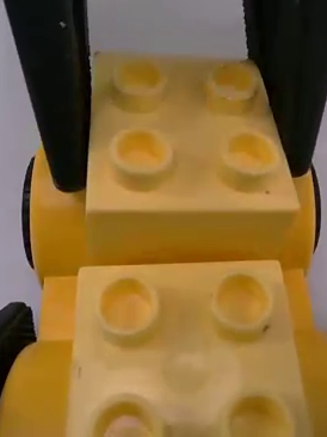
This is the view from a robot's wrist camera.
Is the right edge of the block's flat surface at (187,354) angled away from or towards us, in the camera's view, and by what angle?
3 degrees away from us
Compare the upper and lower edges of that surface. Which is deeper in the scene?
the upper edge
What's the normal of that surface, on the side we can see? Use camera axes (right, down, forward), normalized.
[0.00, -0.49, -0.87]
